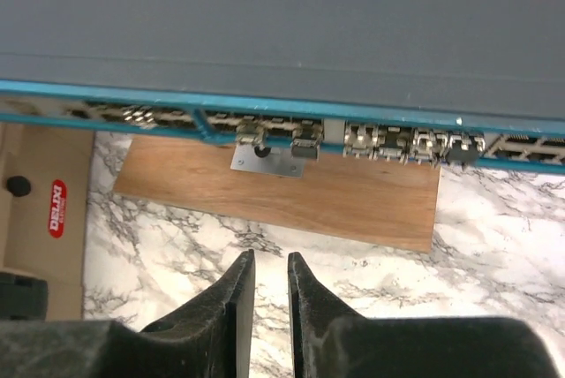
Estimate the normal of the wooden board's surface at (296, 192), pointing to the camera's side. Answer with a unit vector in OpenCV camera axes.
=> x=-0.18, y=-0.36, z=-0.91
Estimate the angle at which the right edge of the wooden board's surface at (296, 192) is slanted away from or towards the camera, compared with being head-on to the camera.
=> towards by 9 deg
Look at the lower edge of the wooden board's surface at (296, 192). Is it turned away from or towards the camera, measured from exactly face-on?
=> towards
